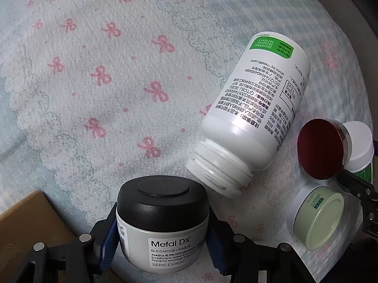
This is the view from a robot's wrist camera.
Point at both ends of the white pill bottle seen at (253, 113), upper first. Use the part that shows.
(282, 34) and (211, 189)

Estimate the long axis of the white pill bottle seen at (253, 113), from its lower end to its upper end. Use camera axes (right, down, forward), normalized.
[0.47, -0.88, -0.06]

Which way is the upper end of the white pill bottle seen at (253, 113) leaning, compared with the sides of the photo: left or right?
right

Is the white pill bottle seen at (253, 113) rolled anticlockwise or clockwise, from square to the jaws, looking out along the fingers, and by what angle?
26° clockwise

